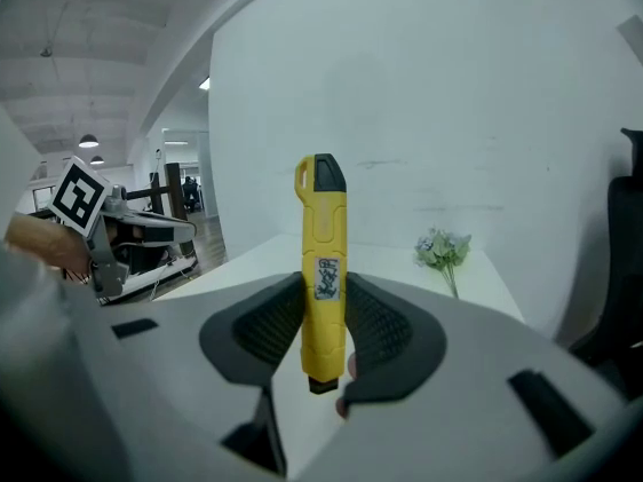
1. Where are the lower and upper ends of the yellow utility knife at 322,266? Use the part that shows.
328,393 and 319,155
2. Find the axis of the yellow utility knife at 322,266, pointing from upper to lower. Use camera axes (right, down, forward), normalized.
x=0.04, y=1.00, z=0.03
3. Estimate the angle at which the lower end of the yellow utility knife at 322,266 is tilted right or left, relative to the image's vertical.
2° right.
